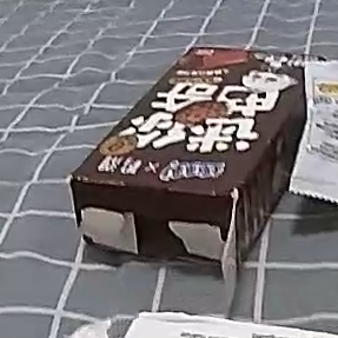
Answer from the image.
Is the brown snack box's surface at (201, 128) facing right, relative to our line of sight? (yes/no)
no
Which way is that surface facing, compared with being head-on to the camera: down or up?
up
